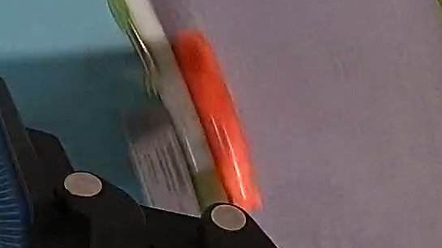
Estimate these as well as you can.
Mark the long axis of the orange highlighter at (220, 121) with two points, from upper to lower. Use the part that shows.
(183, 30) and (249, 214)
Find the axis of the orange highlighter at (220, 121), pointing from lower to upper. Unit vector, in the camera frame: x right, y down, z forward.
[-0.39, -0.92, -0.01]
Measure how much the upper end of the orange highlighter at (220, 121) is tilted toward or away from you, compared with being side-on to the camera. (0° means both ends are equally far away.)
Toward by 1°
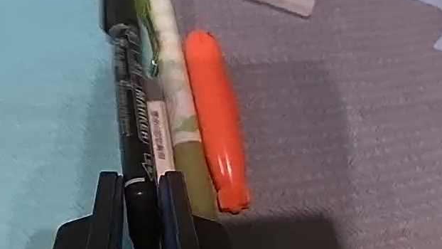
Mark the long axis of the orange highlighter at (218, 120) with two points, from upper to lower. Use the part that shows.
(198, 29) and (235, 212)
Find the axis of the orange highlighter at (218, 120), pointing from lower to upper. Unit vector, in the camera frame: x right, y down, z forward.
[-0.19, -0.91, 0.38]
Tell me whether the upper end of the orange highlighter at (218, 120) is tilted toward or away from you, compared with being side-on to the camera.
Away
